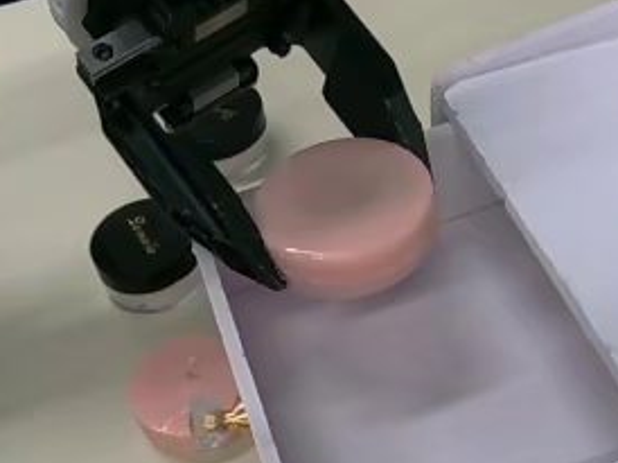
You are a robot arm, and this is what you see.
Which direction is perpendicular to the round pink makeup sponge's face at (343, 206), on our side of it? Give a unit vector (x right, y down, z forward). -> [-0.13, -0.69, -0.71]
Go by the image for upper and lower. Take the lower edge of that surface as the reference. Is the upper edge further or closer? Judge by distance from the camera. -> further
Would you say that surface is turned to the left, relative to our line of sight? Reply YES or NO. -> YES
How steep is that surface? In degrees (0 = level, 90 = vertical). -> 3°
